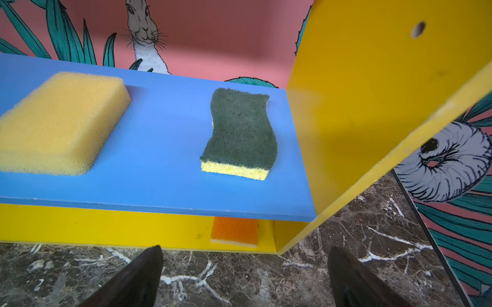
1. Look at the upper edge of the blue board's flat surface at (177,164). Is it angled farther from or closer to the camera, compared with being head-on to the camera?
farther
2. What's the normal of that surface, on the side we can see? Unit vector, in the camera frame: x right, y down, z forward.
x=0.13, y=-0.64, z=-0.76
